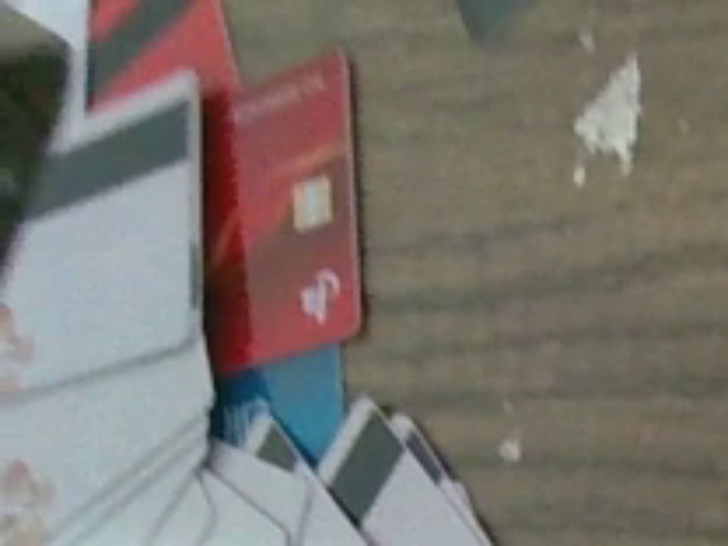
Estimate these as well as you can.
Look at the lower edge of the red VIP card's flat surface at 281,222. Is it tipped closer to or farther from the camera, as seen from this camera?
closer to the camera
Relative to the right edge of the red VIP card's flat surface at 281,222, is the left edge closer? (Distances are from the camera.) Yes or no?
no
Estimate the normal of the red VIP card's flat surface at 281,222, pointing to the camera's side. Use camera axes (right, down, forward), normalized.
x=-0.80, y=-0.24, z=-0.56
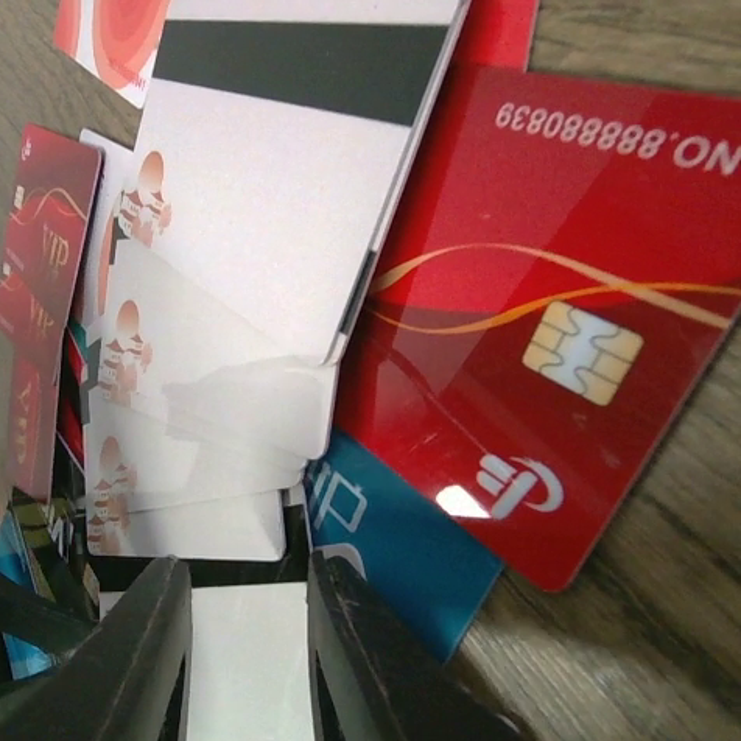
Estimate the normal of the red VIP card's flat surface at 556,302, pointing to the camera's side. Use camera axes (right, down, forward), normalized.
x=-0.66, y=0.00, z=-0.75
